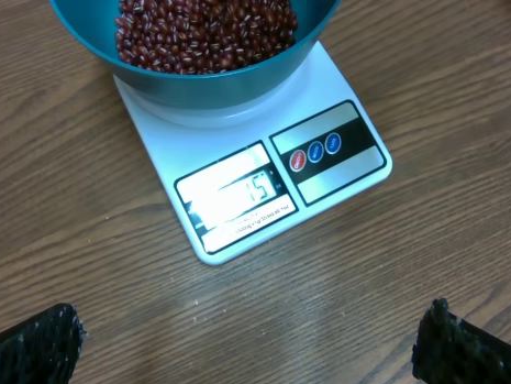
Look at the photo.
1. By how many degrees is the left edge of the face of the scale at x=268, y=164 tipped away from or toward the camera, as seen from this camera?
5 degrees toward.
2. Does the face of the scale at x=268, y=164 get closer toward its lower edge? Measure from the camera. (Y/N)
Y
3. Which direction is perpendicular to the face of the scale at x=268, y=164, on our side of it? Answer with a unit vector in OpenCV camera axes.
x=0.06, y=-0.22, z=-0.97
